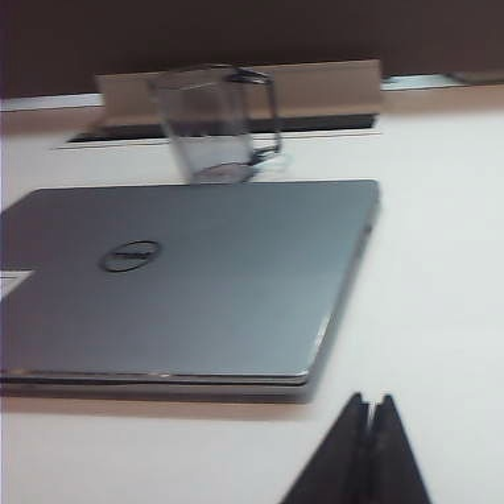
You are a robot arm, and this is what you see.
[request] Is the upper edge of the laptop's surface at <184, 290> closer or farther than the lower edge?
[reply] Farther.
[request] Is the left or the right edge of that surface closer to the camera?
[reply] Right.
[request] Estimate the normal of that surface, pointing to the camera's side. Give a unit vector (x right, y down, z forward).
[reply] (-0.22, -0.83, -0.51)
